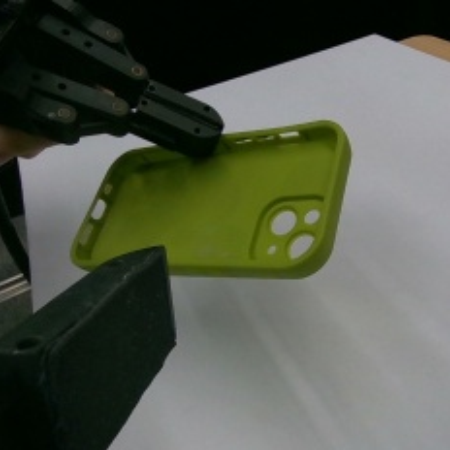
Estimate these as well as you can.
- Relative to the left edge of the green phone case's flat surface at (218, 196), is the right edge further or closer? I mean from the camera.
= closer
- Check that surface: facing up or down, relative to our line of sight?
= up
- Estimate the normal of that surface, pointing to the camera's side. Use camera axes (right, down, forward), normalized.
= (-0.55, -0.47, -0.69)
